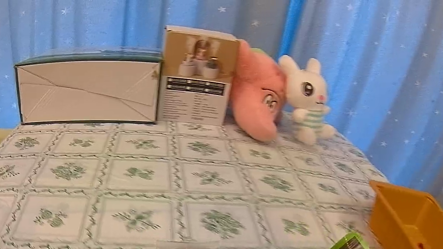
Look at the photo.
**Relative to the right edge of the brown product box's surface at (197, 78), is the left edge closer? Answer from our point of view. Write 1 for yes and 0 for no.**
1

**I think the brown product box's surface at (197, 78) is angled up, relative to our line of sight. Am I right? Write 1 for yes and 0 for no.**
0

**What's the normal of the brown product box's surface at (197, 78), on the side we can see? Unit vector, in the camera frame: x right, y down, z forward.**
x=0.21, y=0.38, z=-0.90

